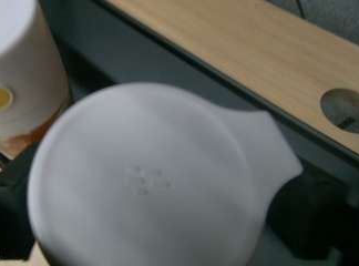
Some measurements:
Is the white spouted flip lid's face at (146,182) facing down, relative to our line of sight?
No.

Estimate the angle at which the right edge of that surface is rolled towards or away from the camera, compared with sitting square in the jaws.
1 deg away from the camera.

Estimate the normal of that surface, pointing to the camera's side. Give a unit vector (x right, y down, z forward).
(0.21, -0.45, -0.87)

